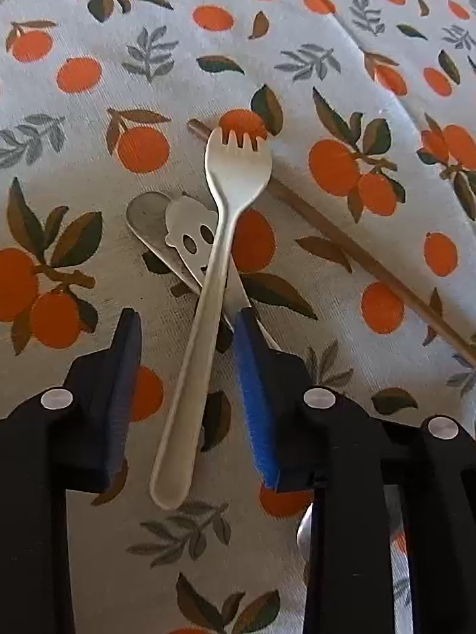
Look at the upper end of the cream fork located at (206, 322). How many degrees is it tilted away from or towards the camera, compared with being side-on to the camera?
0 degrees
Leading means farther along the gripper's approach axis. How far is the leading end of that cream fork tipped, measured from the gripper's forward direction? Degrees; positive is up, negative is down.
61
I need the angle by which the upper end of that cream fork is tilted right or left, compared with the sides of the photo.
Right by 12 degrees
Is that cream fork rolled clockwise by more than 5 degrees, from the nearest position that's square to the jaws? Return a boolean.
True
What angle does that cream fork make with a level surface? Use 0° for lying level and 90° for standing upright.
8 degrees
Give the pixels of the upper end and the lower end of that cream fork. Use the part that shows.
(244, 133) and (162, 508)
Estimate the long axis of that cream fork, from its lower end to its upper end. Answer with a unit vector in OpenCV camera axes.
x=0.20, y=-0.98, z=0.03
